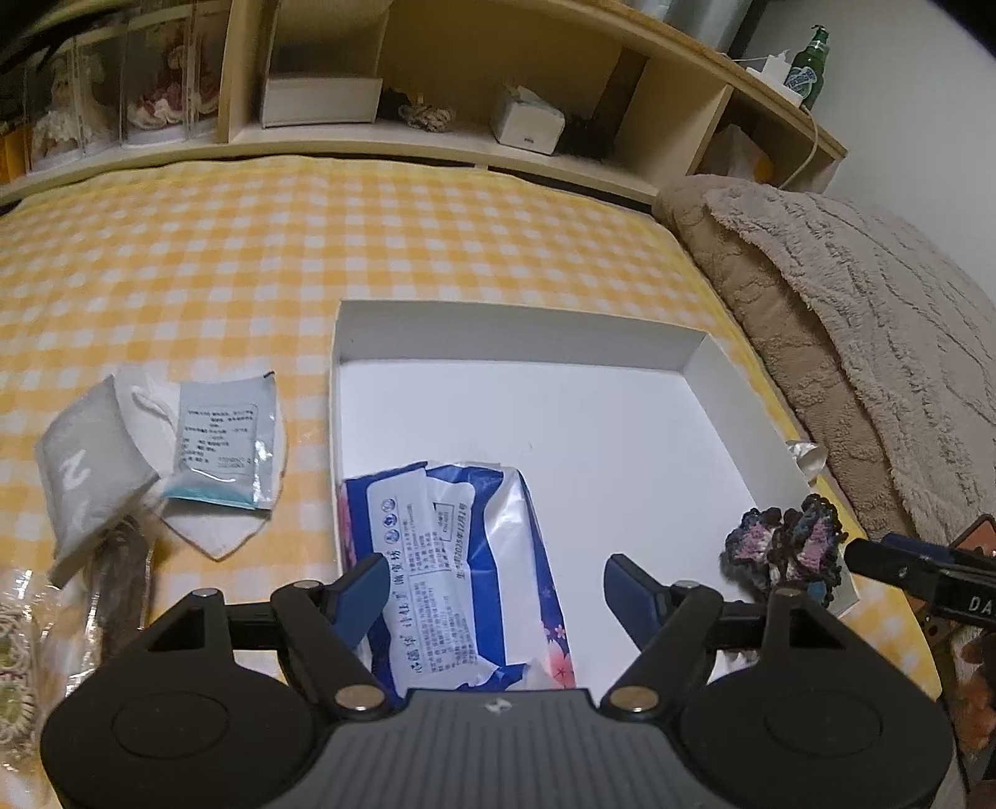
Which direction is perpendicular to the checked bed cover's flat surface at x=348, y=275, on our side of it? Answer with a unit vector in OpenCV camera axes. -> [0.29, -0.61, -0.74]
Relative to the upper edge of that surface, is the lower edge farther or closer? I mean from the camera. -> closer
